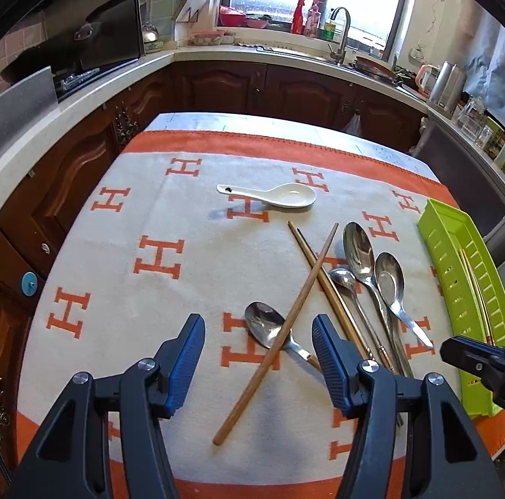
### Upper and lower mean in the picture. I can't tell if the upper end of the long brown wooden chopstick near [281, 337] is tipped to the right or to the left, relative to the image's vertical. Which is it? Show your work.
Ends: upper [337, 223]; lower [215, 444]
Result: Right

